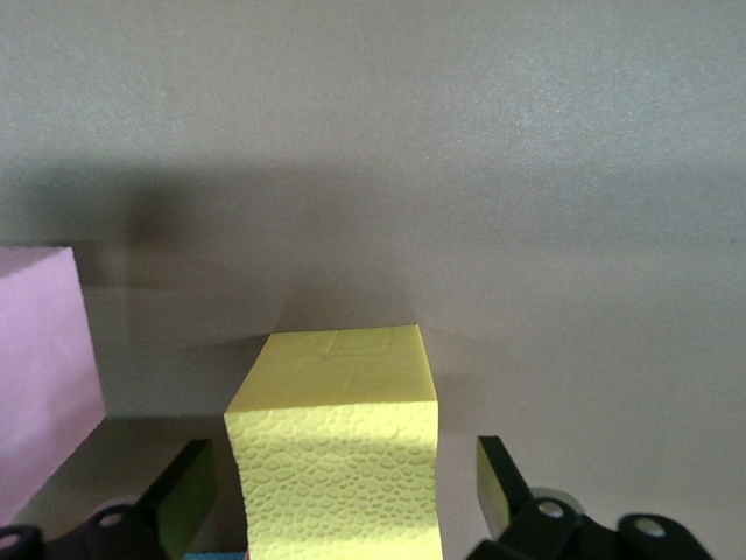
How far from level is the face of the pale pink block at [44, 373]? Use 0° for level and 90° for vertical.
83°
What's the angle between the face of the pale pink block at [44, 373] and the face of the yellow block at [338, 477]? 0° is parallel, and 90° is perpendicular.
83°
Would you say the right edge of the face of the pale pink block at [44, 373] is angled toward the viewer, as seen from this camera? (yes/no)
no
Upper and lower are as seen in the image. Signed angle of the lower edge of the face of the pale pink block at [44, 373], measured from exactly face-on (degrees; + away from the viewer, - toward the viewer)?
-7
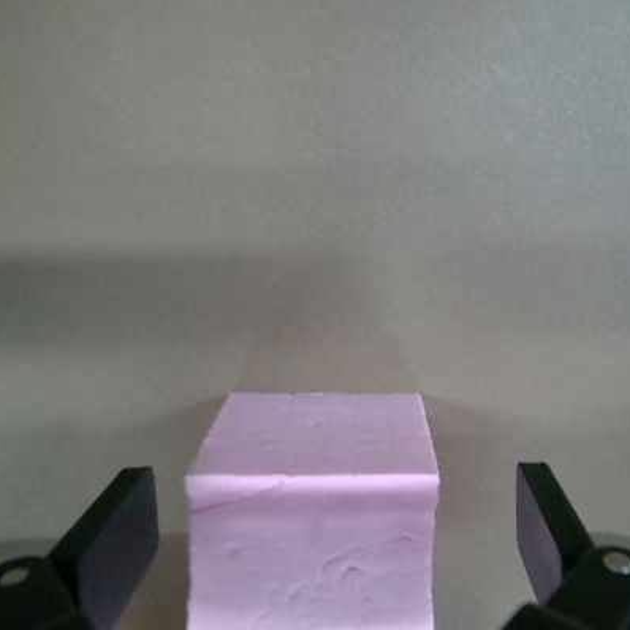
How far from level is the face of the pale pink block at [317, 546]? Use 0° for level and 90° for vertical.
2°
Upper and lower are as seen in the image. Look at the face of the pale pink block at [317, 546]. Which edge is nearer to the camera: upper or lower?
the upper edge
